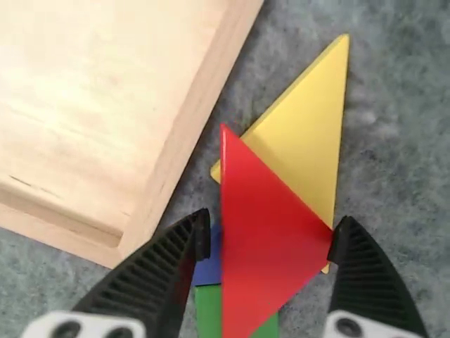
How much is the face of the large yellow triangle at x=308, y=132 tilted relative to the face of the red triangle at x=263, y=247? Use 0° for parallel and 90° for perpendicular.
3°.
